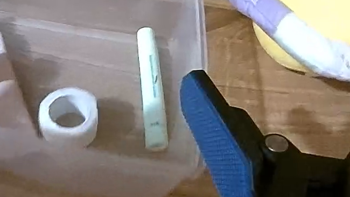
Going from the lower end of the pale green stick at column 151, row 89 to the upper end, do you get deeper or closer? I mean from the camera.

Deeper

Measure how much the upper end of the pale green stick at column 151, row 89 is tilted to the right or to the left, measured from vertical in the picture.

6° left

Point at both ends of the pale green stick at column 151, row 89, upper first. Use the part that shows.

column 144, row 27 and column 157, row 151

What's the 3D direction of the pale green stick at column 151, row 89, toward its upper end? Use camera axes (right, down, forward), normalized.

[-0.14, -0.84, 0.52]

